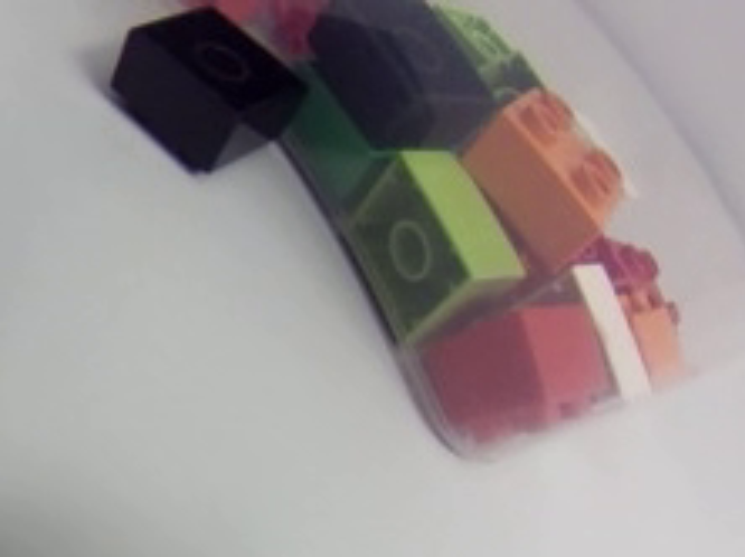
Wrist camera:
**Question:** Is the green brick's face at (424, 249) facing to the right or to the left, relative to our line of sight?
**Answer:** left

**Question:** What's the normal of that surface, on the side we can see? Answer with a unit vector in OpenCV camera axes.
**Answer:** [-0.71, 0.12, -0.69]

